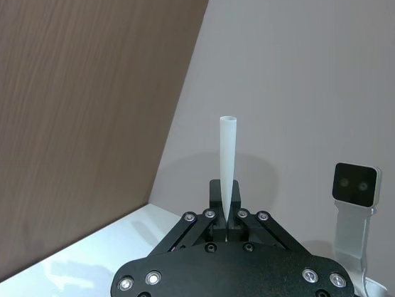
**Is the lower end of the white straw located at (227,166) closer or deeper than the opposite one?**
Deeper.

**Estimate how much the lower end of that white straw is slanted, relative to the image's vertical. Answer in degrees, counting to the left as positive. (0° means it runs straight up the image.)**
1

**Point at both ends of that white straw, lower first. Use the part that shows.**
(226,219) and (228,116)

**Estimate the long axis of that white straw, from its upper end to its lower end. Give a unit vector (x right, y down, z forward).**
[0.00, 0.96, 0.28]

